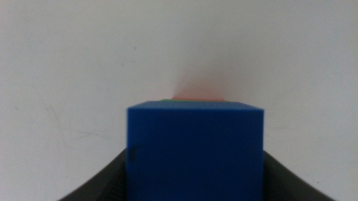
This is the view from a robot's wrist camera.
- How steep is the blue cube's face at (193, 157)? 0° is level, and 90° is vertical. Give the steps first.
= Normal (right, down, forward): [0.08, -0.08, -0.99]
Up: [-0.03, 0.06, -1.00]
Result: 10 degrees.
